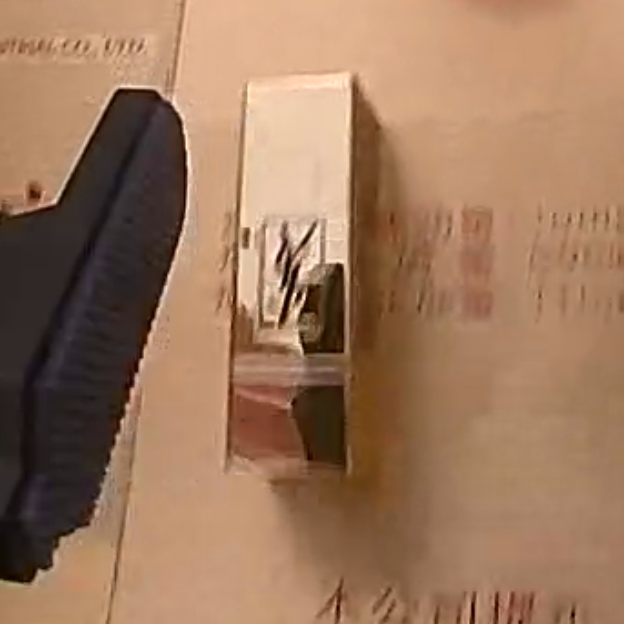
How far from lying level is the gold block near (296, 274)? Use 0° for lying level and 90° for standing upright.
1 degree
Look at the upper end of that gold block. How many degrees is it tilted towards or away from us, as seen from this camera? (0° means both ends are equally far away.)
11 degrees away from us
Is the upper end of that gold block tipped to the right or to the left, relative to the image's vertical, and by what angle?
4 degrees to the right
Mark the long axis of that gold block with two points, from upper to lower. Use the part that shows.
(311, 71) and (283, 476)
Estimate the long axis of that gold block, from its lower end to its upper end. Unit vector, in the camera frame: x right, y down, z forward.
[0.07, -0.99, 0.16]
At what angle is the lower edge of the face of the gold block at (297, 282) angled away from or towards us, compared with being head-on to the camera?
11 degrees towards us
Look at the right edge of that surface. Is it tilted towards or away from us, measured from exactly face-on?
Towards us
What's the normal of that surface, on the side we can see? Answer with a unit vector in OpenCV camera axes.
[-0.25, -0.17, -0.95]
